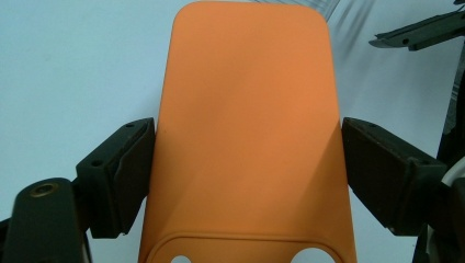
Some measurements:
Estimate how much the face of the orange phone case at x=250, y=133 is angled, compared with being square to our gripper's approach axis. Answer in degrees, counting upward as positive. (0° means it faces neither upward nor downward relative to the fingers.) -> 36
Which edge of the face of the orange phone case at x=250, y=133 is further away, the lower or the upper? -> Upper.
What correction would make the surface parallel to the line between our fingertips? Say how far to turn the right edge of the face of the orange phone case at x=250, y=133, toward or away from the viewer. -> Turn it toward the viewer by 1°.
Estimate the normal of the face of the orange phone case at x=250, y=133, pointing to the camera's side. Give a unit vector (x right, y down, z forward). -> x=0.02, y=-0.33, z=-0.95
